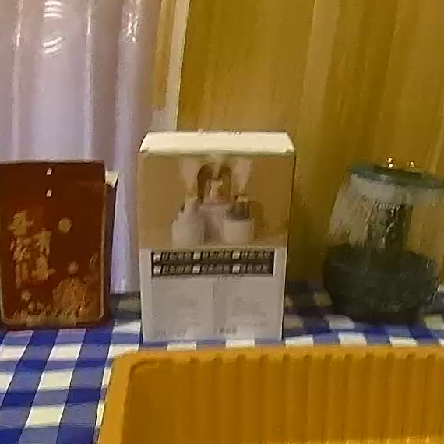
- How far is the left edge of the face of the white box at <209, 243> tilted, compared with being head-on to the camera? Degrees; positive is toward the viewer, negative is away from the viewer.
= 0
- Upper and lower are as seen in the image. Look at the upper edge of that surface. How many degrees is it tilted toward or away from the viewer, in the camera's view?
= toward by 16°
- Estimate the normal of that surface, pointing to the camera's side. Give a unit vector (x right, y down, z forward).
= (0.02, 0.24, -0.97)
